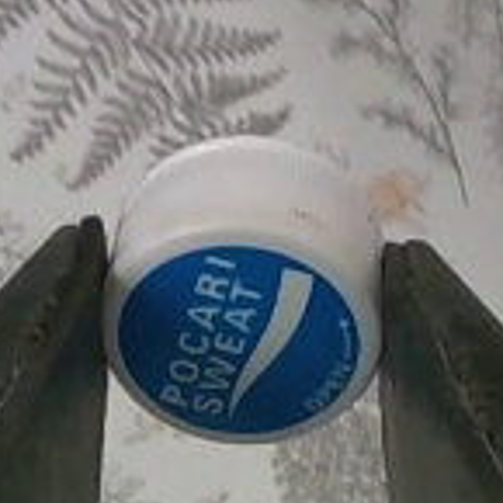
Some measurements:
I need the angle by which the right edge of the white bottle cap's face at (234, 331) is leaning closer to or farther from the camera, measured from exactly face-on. 2° closer to the camera
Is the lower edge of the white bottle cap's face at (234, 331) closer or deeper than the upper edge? Deeper
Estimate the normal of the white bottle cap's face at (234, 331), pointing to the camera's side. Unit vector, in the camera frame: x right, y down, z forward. [-0.02, 0.51, -0.86]
